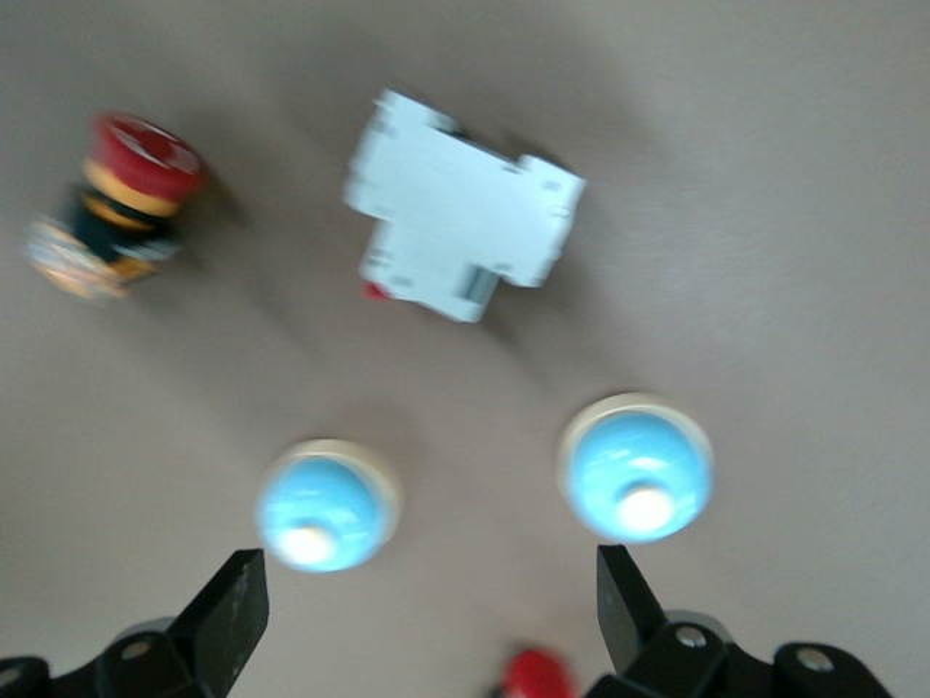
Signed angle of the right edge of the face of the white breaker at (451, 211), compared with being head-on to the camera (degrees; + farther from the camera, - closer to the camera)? -10
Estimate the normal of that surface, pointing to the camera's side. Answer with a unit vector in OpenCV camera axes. (-0.16, 0.33, -0.93)
